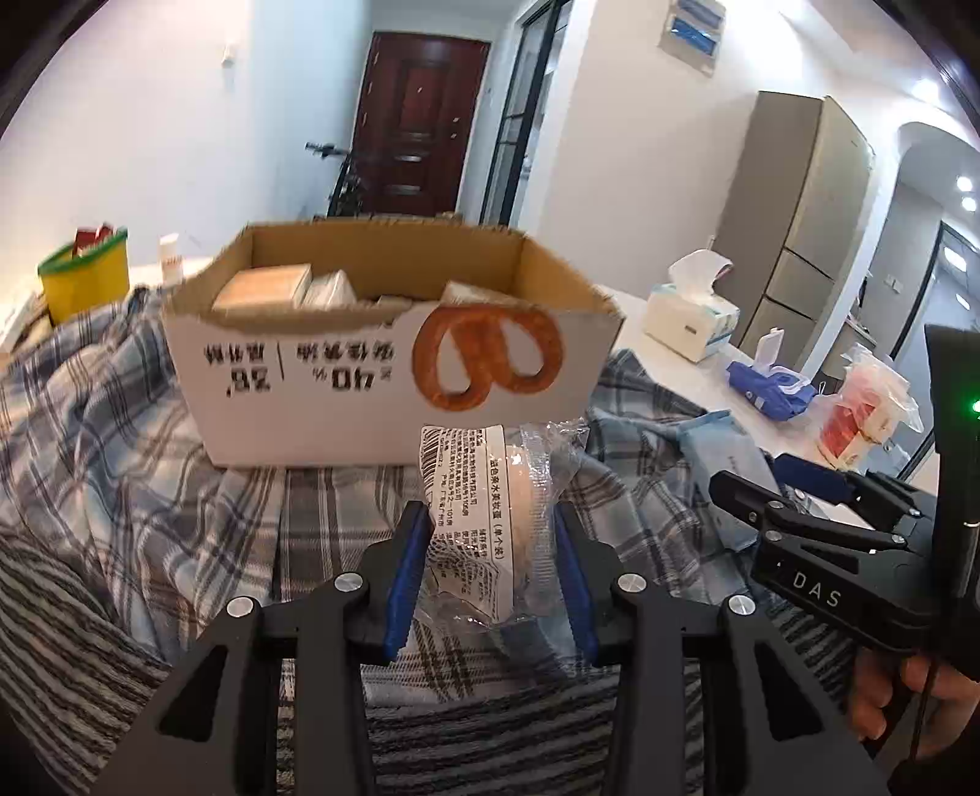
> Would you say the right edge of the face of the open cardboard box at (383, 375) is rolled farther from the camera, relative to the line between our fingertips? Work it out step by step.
Normal (right, down, forward): [0.23, 0.61, -0.76]
Line between the fingertips: [1.00, 0.01, 0.01]
Result: yes
